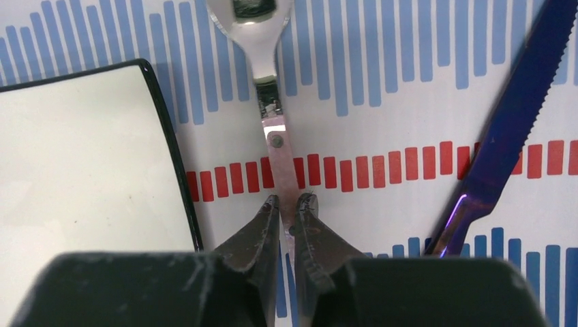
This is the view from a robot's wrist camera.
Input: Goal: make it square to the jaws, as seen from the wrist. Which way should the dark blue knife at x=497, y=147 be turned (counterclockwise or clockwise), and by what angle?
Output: turn it 27 degrees counterclockwise
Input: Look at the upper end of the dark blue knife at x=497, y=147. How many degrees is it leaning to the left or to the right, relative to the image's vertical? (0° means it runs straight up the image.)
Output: 27 degrees to the right
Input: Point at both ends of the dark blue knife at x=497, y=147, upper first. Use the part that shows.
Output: x=573, y=0 and x=440, y=262
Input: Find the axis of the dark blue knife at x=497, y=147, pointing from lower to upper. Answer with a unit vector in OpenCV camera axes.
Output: (0.35, -0.92, -0.15)
